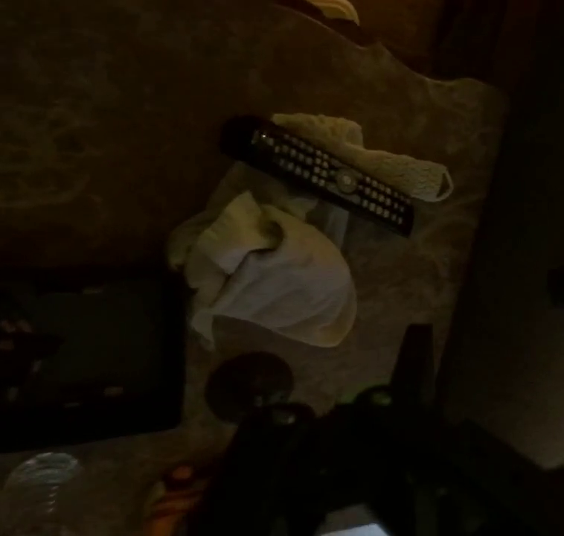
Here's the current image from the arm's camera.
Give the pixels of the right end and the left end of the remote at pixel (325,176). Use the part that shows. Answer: (415,221) and (224,125)
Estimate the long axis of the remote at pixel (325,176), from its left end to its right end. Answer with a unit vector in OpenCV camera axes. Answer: (0.85, 0.31, 0.43)
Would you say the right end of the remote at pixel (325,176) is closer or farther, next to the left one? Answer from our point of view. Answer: Farther.
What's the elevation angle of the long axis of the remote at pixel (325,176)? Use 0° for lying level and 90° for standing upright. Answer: 5°.
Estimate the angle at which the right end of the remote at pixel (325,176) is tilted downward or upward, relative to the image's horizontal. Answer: Downward by 27°.
